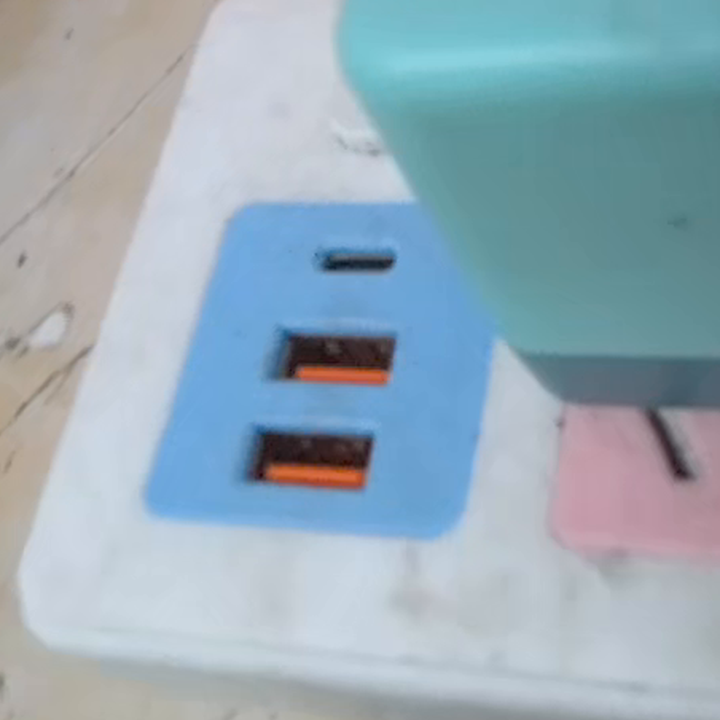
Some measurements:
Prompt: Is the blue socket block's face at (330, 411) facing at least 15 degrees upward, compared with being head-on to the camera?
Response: Yes

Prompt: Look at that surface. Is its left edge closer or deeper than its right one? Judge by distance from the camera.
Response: Deeper

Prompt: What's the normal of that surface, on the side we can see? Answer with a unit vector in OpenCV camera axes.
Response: x=-0.49, y=-0.38, z=-0.78

